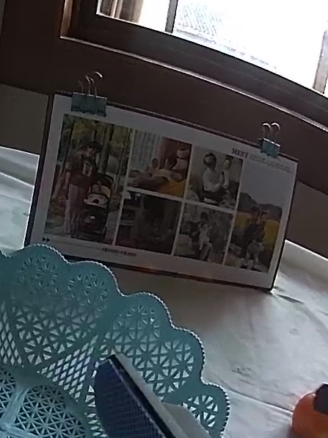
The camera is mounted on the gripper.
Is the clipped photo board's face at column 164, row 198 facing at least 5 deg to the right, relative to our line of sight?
yep

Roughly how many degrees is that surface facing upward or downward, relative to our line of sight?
8 deg down

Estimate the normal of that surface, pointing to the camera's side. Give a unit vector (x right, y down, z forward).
[0.43, 0.16, -0.89]

